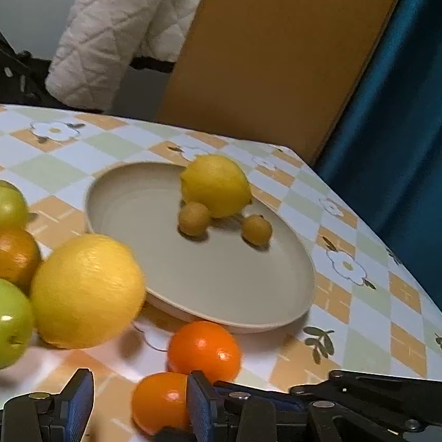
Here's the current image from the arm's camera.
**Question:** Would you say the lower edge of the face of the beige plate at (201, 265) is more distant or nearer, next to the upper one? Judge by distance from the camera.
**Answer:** nearer

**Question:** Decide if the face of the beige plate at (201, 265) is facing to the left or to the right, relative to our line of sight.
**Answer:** right

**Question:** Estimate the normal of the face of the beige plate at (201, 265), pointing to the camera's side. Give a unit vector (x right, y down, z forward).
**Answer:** (0.41, -0.77, -0.49)

